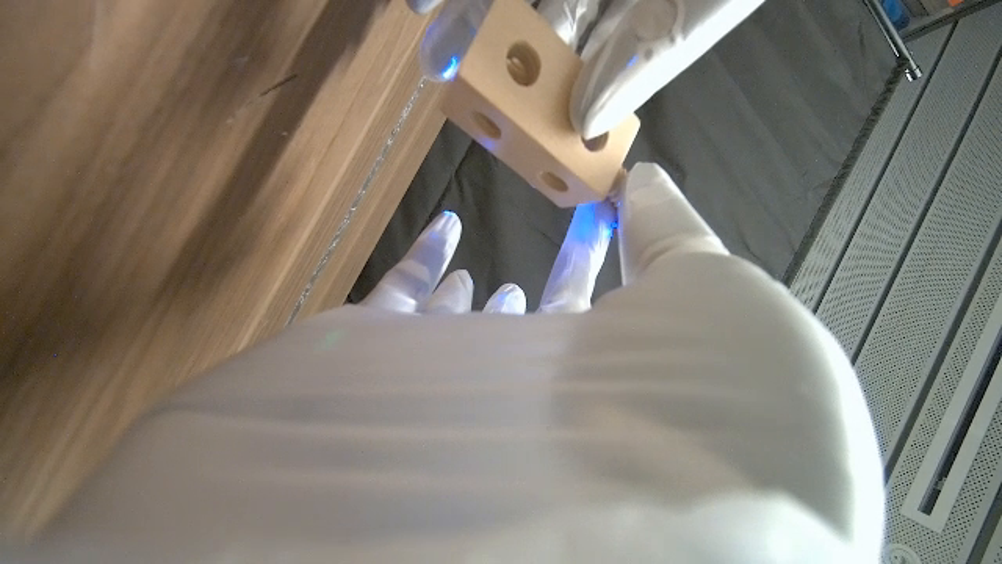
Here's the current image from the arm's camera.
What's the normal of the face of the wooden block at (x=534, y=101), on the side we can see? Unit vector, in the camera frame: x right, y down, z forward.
(0.27, 0.08, -0.96)
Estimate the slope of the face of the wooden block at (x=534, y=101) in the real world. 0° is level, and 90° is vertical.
86 degrees.
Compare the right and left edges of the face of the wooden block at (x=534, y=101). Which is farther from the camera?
The right edge.
